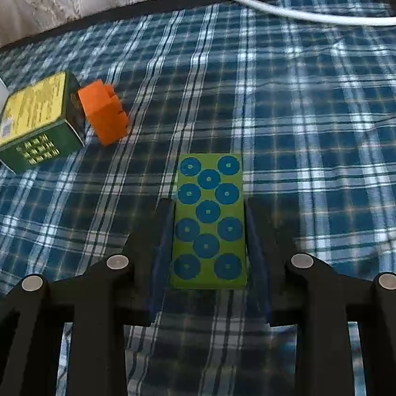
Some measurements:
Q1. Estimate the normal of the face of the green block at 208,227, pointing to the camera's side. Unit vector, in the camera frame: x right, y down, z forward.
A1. [-0.10, -0.36, -0.93]

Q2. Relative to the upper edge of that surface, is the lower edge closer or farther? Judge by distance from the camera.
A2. Closer

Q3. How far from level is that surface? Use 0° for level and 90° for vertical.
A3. 9°

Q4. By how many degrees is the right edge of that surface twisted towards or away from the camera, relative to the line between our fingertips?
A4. 4° towards

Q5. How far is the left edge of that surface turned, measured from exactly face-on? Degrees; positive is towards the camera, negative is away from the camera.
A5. -4

